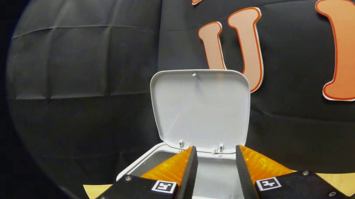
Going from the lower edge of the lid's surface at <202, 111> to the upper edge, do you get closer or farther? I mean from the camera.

Closer.

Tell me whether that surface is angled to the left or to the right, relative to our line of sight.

Left.

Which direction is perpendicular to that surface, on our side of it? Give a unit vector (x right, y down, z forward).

x=-0.37, y=0.28, z=-0.89

